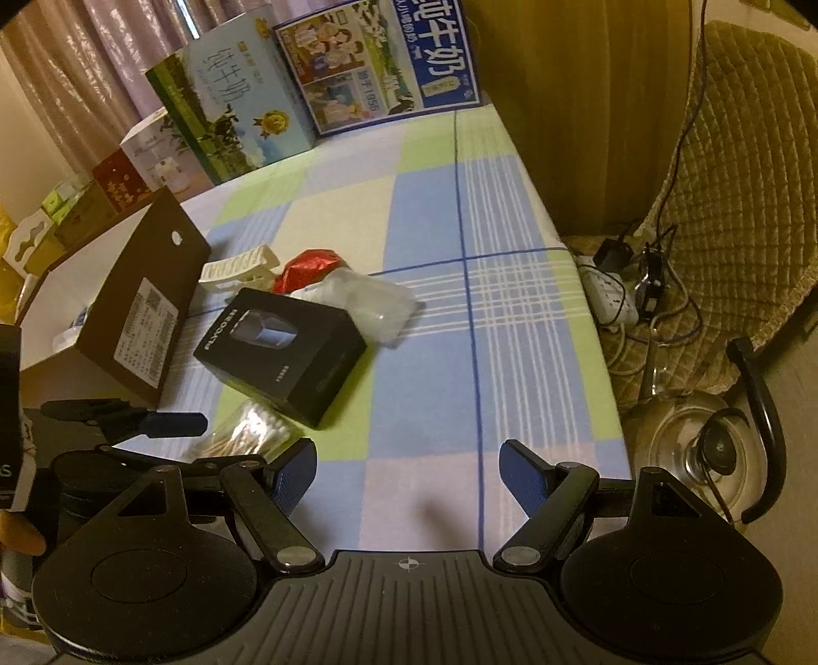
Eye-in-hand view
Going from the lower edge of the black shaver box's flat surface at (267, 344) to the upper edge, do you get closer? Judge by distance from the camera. No.
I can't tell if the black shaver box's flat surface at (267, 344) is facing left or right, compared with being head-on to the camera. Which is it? Left.
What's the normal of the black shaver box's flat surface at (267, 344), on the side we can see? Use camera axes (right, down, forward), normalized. (-0.24, -0.60, -0.76)
